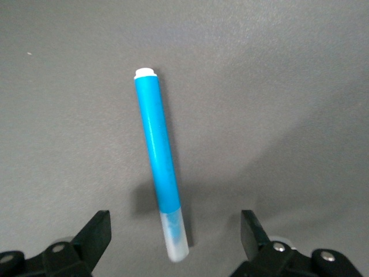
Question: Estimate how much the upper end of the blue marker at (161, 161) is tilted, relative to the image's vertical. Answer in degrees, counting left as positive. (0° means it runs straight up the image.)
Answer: 11

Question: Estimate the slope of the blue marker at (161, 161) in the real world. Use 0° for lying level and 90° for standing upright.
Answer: 1 degree

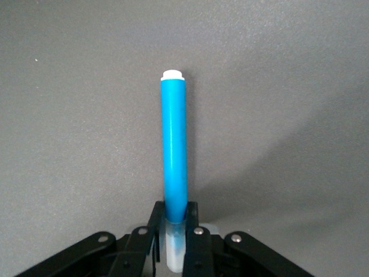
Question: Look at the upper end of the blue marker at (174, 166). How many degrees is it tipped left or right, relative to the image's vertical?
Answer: 1 degree left

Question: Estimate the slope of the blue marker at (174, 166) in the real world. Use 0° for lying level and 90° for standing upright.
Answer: 3 degrees

